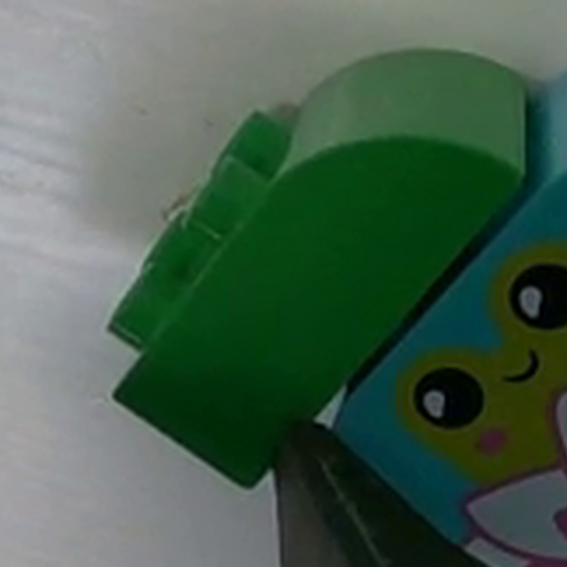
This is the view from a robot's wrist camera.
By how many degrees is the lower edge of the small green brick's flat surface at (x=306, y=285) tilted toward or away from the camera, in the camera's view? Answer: 23 degrees away
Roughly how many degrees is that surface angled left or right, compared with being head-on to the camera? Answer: 16 degrees left
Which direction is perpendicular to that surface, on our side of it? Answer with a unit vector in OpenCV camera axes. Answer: [-0.27, 0.37, -0.89]
